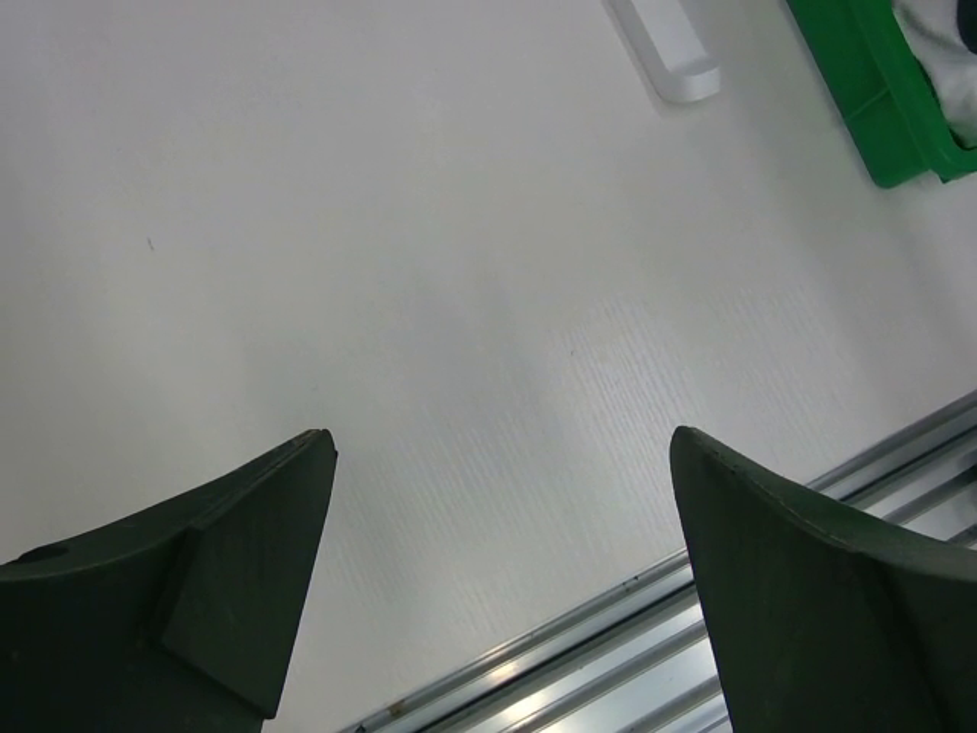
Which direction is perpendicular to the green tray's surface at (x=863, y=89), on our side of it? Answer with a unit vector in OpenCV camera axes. [-0.92, 0.40, 0.04]
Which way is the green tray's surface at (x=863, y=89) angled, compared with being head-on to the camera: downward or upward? Down.
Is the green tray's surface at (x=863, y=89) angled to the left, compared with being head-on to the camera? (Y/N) Y
